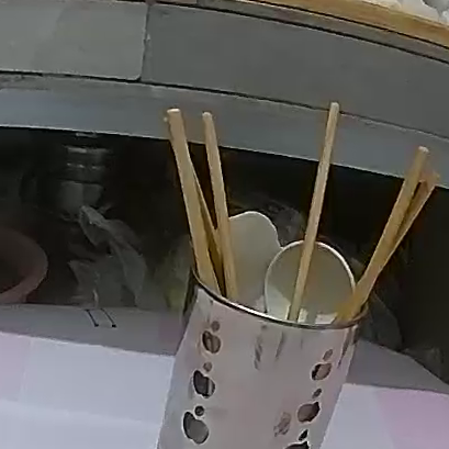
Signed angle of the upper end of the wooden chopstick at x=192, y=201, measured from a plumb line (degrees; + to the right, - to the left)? -20
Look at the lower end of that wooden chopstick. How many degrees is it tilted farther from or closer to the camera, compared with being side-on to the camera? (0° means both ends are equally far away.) 8 deg farther from the camera
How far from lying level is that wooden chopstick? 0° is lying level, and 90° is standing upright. 68 deg
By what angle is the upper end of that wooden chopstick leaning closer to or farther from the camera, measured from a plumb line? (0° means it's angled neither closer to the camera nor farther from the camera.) 8 deg farther from the camera
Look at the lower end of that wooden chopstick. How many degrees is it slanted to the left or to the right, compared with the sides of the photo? 12 deg to the right
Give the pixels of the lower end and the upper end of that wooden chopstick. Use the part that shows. x=210, y=294 and x=172, y=108
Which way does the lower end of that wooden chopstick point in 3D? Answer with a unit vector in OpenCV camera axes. [0.17, 0.97, 0.18]
